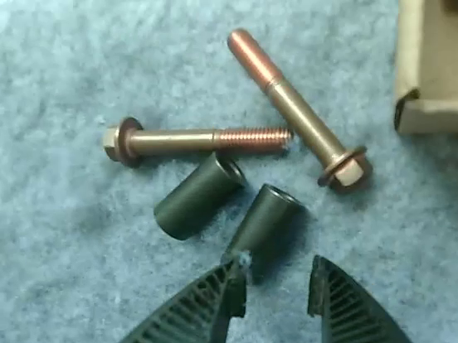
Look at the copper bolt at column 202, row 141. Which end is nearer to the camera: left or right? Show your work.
Ends: right column 291, row 140; left column 103, row 142
Axis, left to right (right, down, forward): (0.94, 0.00, -0.33)
Result: right

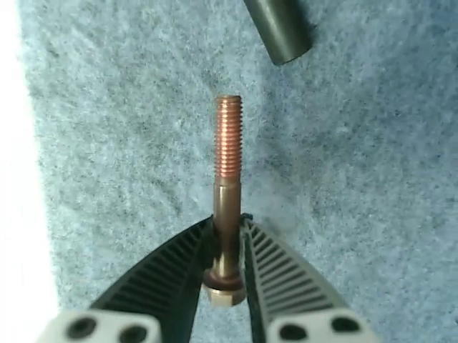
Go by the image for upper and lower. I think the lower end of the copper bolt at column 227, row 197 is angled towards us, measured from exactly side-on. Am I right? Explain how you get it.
Ends: lower column 225, row 305; upper column 229, row 95
Axis, upper to lower (right, down, forward): (-0.02, 0.98, 0.18)
Result: nope

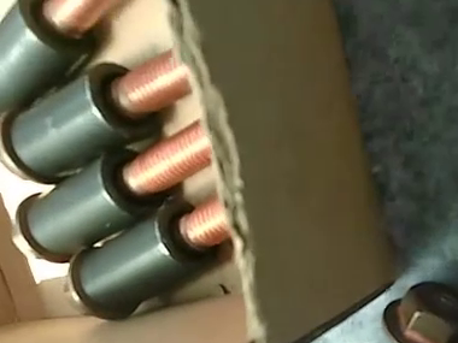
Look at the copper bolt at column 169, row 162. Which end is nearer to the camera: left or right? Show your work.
Ends: right column 210, row 138; left column 127, row 186
Axis, left to right (right, down, forward): (0.72, -0.40, -0.57)
Result: right

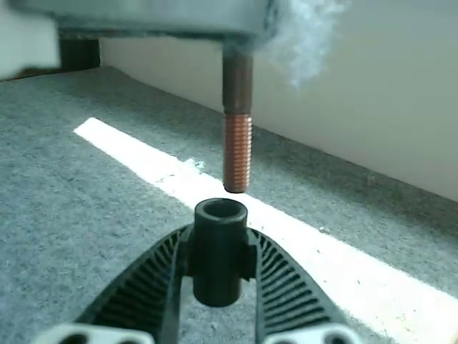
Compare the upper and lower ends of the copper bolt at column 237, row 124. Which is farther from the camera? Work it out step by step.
Ends: upper column 238, row 52; lower column 237, row 192
Axis, lower to upper (right, down, forward): (0.00, -0.94, -0.34)
Result: lower

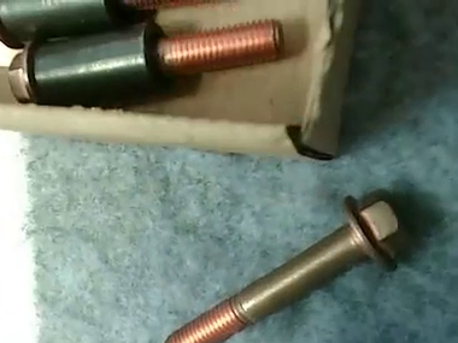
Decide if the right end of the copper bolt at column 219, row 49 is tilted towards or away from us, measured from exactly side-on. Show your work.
Ends: right column 282, row 39; left column 158, row 59
Axis, left to right (right, down, forward): (0.97, -0.07, -0.25)
Result: towards

